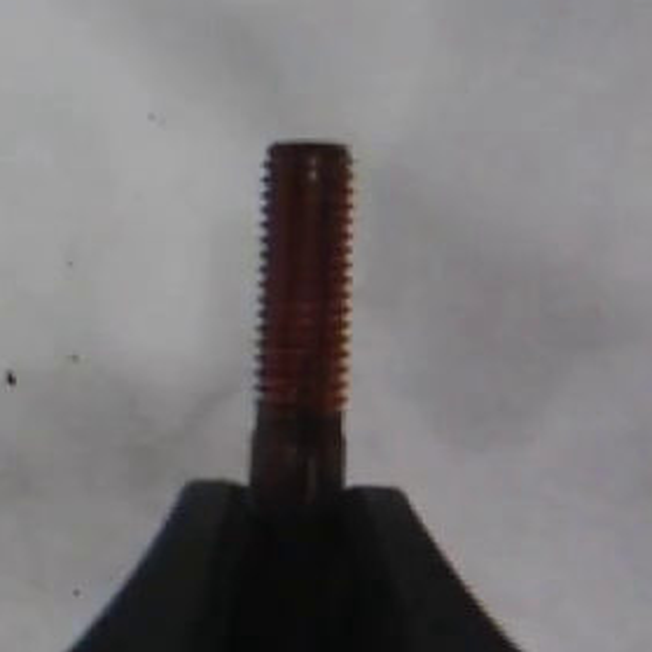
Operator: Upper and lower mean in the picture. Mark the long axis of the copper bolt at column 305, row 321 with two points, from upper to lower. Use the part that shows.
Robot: column 313, row 143 and column 297, row 503
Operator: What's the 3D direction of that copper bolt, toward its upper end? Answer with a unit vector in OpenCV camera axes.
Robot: x=0.04, y=-1.00, z=0.05
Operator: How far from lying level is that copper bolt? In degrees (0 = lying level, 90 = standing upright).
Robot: 16°.
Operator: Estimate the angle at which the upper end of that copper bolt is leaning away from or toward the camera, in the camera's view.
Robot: 3° away from the camera.
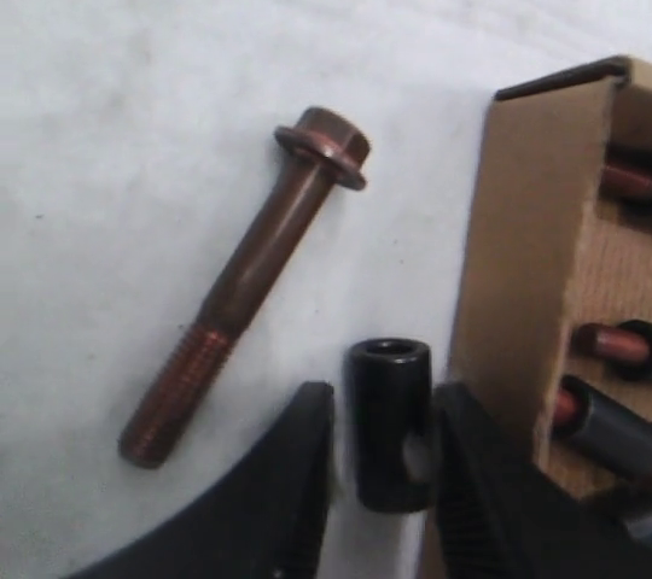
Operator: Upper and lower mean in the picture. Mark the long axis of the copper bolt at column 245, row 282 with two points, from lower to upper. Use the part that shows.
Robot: column 134, row 464 and column 343, row 118
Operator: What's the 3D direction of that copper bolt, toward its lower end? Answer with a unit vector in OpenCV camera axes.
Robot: x=-0.50, y=0.87, z=-0.03
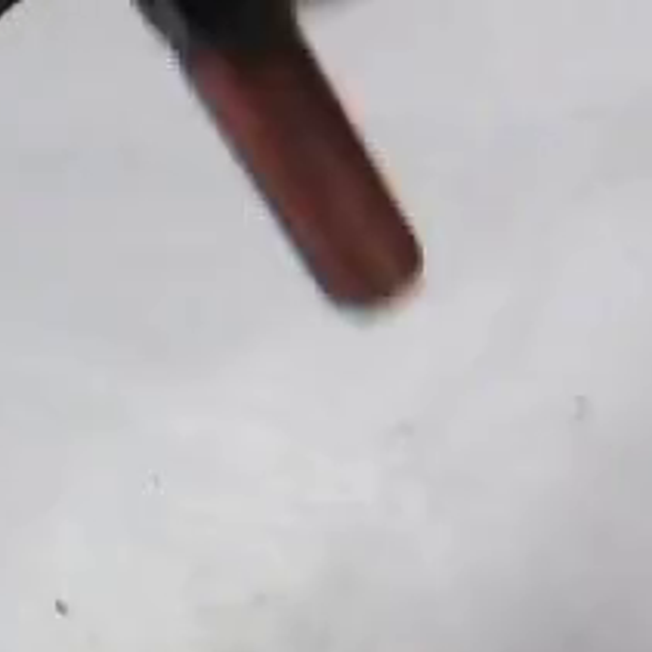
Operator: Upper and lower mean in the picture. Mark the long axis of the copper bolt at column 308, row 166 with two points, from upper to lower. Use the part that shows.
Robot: column 223, row 24 and column 388, row 301
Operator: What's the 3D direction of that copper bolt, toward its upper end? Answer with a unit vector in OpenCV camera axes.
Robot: x=-0.47, y=-0.71, z=-0.53
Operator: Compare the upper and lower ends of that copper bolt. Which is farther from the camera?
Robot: The lower end.
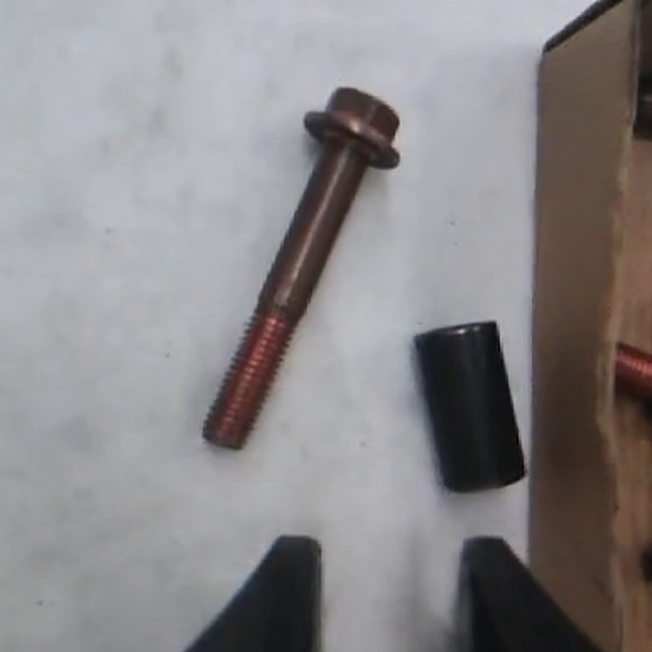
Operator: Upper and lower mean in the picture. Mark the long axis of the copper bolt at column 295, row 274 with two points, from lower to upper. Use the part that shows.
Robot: column 218, row 446 and column 374, row 96
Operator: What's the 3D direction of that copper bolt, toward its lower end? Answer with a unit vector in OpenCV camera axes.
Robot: x=-0.41, y=0.91, z=-0.07
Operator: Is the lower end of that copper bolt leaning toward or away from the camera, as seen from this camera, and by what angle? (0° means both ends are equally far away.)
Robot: 7° toward the camera.
